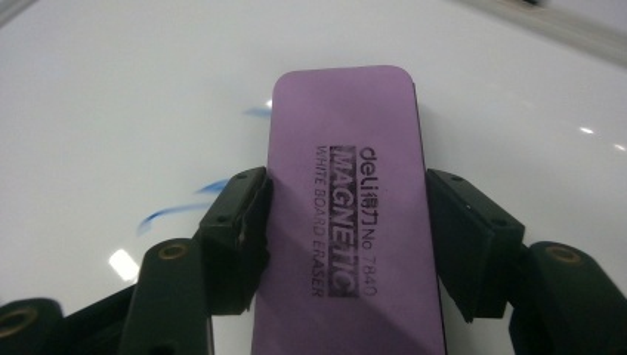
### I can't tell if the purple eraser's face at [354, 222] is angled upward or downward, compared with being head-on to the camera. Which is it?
up

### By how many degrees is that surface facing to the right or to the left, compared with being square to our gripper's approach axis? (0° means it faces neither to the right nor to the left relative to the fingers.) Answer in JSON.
{"direction": "left", "degrees": 9}

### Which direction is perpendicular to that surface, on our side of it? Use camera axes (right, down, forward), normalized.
x=-0.11, y=-0.32, z=-0.94

